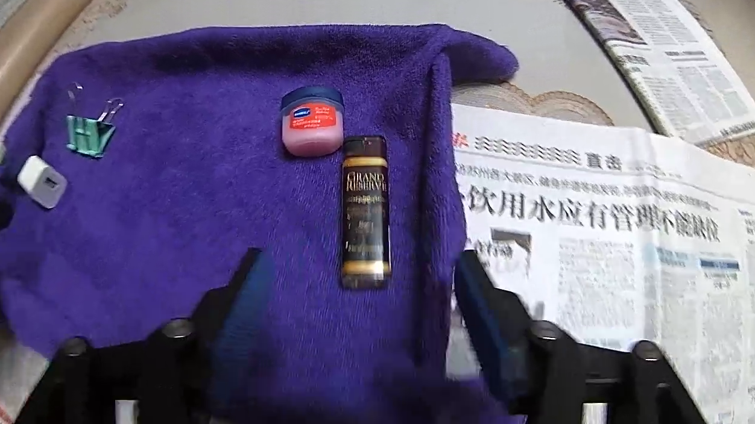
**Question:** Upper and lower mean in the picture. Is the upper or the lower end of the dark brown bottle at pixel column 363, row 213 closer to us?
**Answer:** lower

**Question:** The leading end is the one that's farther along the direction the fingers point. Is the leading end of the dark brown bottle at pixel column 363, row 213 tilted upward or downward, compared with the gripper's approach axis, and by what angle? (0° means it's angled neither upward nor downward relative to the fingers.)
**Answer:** up by 45°

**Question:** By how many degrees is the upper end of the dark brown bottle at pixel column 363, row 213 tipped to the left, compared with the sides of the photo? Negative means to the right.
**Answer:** 1

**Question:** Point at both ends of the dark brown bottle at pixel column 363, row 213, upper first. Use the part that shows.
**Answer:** column 362, row 135 and column 365, row 289

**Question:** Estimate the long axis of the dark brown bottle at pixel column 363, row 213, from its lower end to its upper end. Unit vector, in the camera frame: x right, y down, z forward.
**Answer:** (-0.04, -0.92, 0.39)

